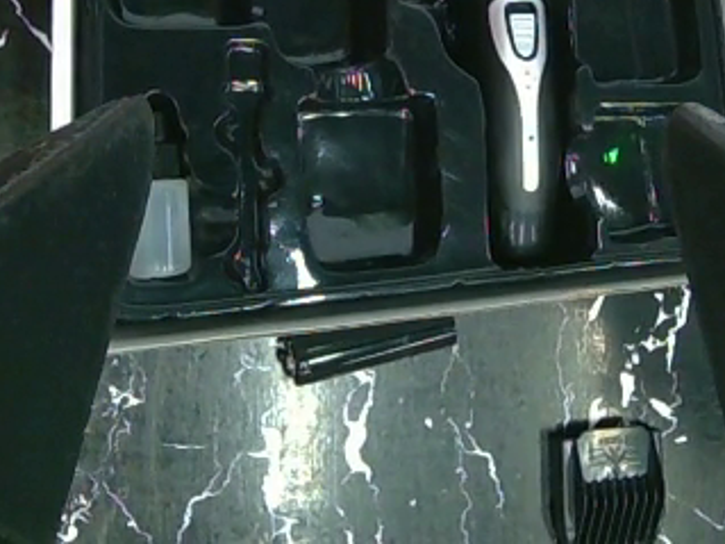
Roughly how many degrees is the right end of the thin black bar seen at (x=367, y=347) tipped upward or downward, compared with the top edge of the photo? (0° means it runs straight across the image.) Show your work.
Ends: right (x=455, y=329); left (x=277, y=365)
Result: Upward by 12 deg.
